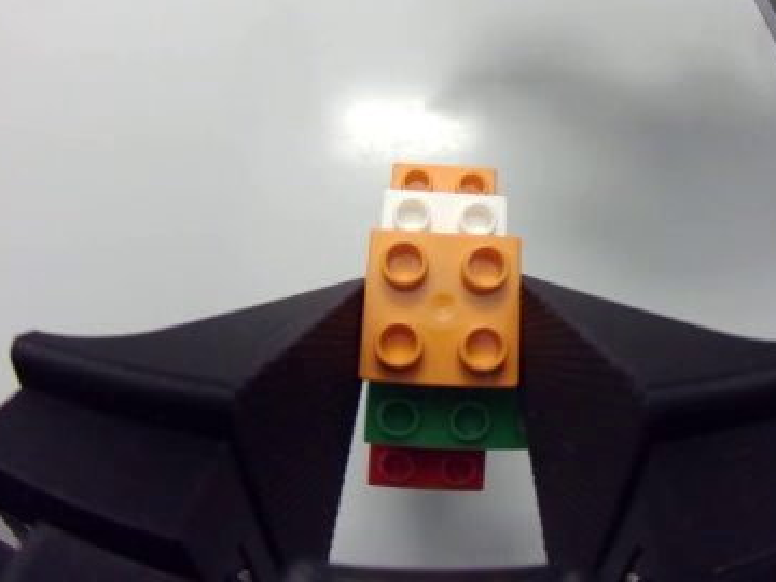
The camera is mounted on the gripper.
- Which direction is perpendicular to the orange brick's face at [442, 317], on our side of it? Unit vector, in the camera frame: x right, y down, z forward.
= (-0.10, -0.17, -0.98)
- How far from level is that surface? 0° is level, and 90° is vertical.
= 5°
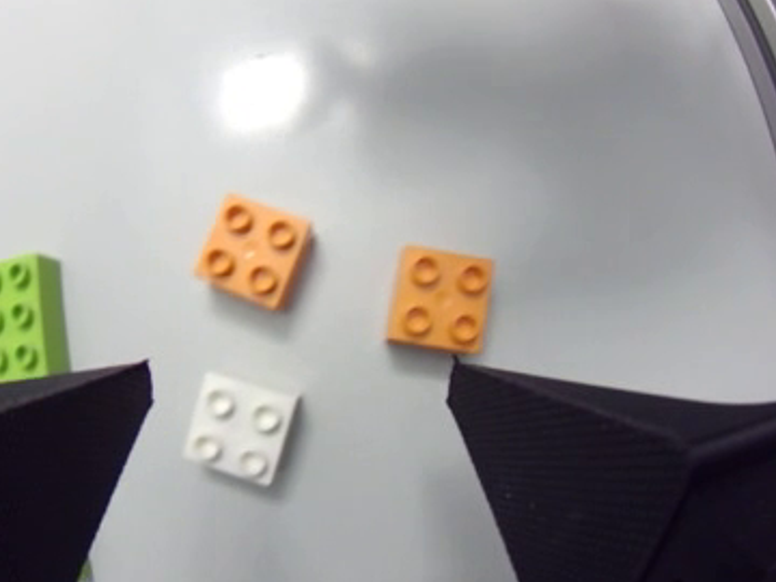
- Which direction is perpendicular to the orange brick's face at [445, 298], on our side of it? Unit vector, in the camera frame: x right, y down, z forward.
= (0.09, -0.10, -0.99)
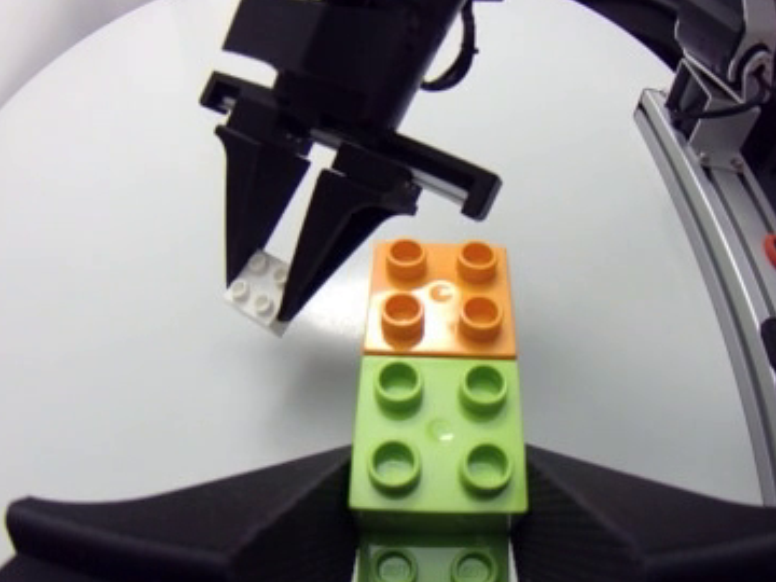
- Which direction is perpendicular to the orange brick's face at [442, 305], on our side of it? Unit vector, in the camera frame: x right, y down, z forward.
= (-0.09, -0.57, -0.81)
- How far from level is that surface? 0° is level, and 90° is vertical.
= 3°
